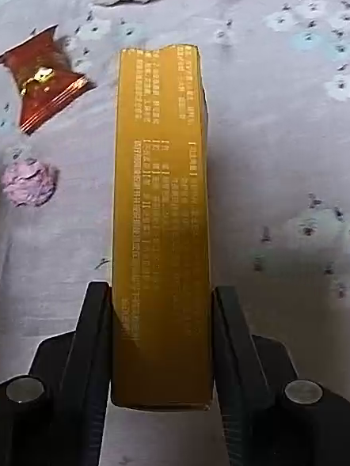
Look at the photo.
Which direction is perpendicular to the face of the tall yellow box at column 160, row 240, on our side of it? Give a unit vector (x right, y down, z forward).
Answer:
x=0.08, y=-0.29, z=-0.95
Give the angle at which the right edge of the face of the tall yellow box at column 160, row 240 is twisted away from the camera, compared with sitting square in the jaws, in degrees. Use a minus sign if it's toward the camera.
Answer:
2
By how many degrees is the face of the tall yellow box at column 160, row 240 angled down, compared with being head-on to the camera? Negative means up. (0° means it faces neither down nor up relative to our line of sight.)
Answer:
-16
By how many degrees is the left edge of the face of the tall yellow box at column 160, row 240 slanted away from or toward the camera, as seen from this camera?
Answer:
3 degrees toward
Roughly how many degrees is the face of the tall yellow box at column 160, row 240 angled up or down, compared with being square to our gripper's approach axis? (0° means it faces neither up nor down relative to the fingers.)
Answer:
39 degrees up
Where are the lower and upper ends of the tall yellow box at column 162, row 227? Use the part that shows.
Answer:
column 162, row 409 and column 162, row 45
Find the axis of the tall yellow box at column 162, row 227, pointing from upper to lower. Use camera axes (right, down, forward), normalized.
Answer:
x=0.01, y=0.95, z=-0.30
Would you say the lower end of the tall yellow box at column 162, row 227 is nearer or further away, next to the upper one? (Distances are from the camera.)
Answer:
Nearer
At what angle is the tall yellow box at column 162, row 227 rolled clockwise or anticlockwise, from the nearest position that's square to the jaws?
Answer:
0 degrees
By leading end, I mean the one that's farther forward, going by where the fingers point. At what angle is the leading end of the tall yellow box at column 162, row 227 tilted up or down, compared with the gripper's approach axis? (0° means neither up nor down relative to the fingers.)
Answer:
51 degrees up
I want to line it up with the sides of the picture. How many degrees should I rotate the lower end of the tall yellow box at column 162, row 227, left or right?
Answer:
0 degrees
